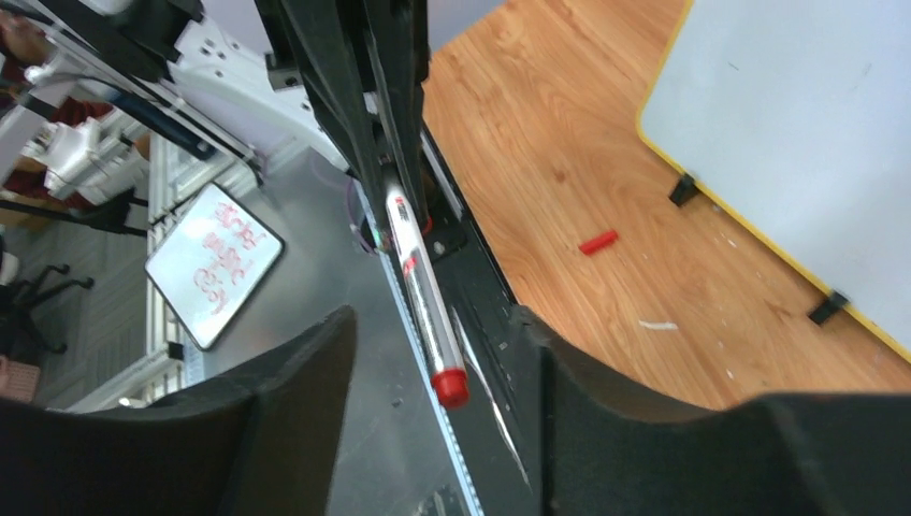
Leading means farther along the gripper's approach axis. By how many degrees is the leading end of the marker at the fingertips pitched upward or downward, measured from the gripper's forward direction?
downward by 6°
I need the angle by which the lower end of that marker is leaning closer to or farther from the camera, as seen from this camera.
closer to the camera by 44°
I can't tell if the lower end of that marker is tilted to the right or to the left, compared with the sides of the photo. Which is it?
to the right
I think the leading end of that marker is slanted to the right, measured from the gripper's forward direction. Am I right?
no
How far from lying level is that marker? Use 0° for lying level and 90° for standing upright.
11°
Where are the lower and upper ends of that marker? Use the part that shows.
459,406 and 390,182
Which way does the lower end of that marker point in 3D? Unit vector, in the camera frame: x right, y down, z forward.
(0.27, 0.67, -0.70)
